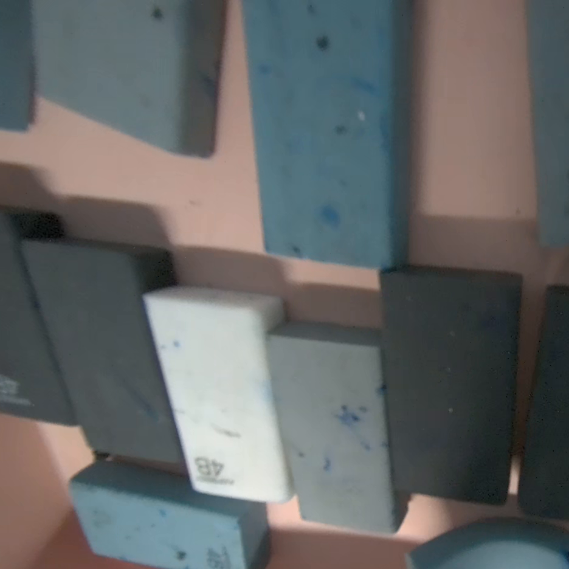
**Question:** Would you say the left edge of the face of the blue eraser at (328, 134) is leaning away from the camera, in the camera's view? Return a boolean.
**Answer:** True

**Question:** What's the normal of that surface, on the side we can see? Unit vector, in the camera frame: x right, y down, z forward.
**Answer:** (-0.53, 0.20, -0.83)

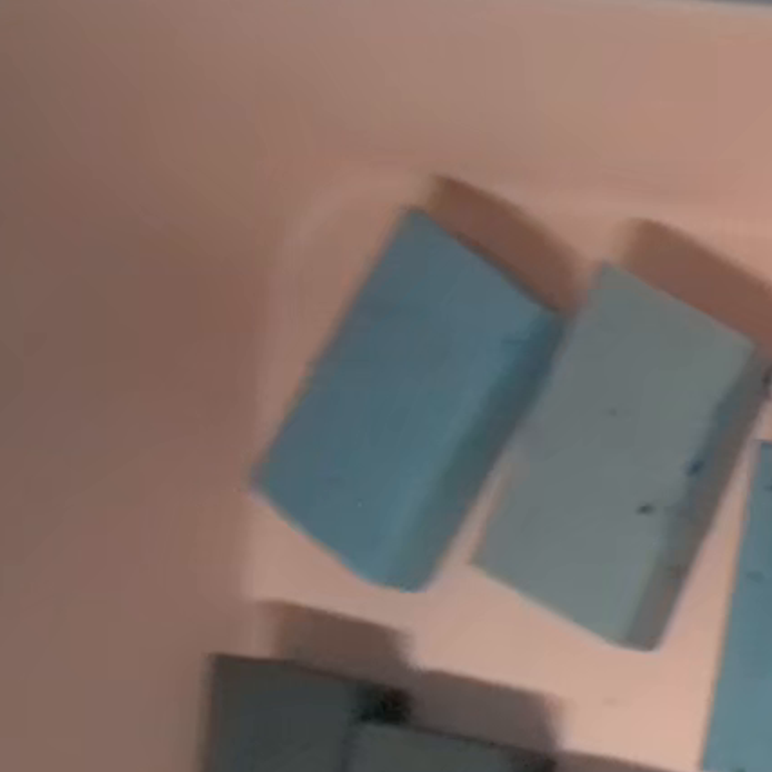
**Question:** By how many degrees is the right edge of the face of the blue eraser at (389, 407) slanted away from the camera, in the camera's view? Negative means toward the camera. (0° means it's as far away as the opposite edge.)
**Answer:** -43

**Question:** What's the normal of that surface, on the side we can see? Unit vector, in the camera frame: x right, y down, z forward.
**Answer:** (-0.67, -0.22, -0.71)

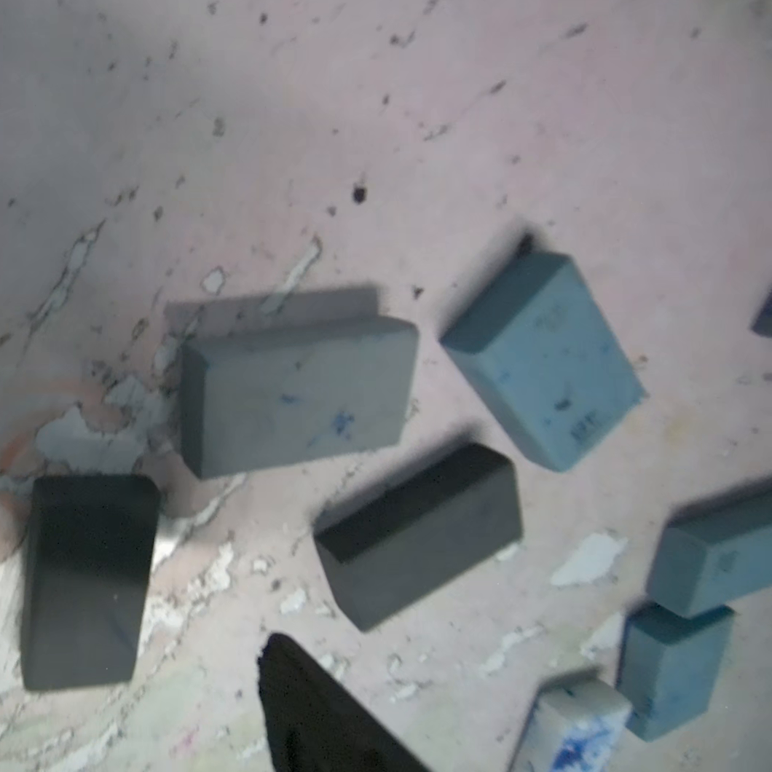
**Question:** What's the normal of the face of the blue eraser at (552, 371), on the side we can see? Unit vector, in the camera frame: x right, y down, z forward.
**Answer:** (0.65, 0.36, -0.67)

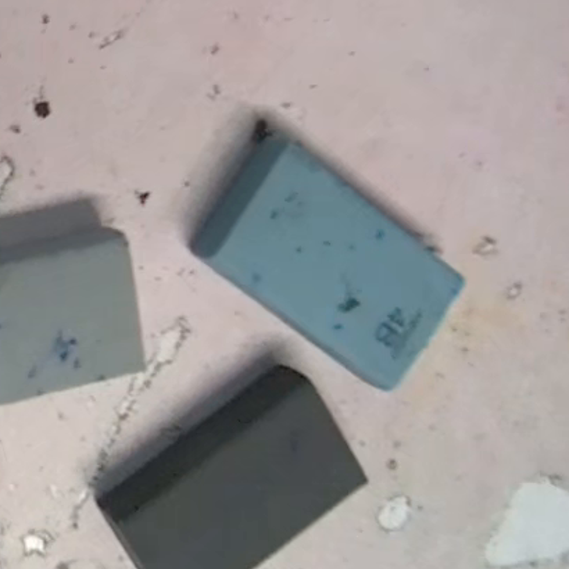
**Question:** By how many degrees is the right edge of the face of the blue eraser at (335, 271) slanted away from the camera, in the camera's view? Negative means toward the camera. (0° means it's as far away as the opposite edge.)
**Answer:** 34

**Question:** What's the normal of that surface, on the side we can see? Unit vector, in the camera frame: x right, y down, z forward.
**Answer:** (0.52, 0.19, -0.83)

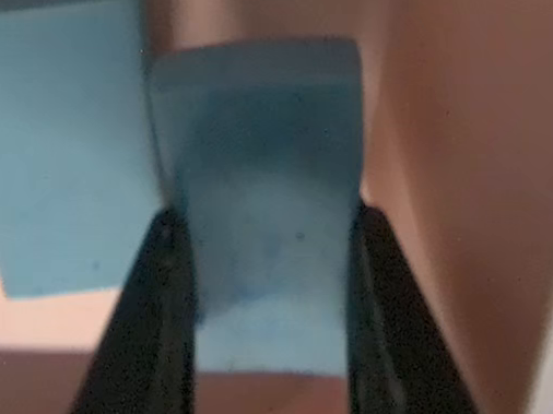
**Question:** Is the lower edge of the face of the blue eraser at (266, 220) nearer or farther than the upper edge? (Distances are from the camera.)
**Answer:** Farther

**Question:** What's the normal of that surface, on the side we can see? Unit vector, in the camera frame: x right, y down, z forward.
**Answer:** (0.04, 0.68, -0.73)

